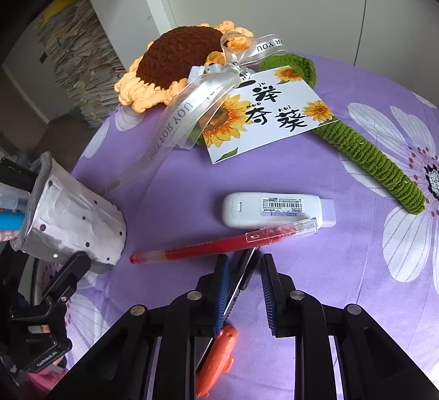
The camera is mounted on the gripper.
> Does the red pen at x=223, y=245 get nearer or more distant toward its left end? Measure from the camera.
More distant.
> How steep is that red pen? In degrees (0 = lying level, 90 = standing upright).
6 deg.
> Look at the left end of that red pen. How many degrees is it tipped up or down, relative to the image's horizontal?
11 deg down.
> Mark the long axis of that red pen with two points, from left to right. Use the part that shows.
x=129, y=260 and x=317, y=224
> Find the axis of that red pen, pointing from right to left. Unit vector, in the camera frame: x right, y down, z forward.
x=-0.94, y=0.24, z=0.26
